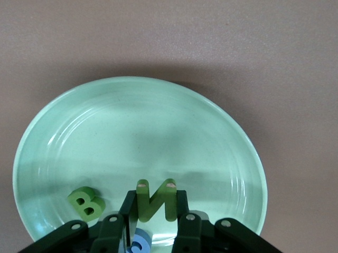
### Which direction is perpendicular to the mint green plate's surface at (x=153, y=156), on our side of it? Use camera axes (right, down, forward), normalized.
x=-0.07, y=0.28, z=-0.96

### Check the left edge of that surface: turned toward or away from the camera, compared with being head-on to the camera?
Away from the camera.

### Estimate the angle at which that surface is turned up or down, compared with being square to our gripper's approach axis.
10 degrees down.

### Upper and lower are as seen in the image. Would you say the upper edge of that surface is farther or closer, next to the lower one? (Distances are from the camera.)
Closer.

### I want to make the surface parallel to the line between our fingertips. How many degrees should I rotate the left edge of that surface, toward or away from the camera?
Turn it 4 degrees toward the camera.

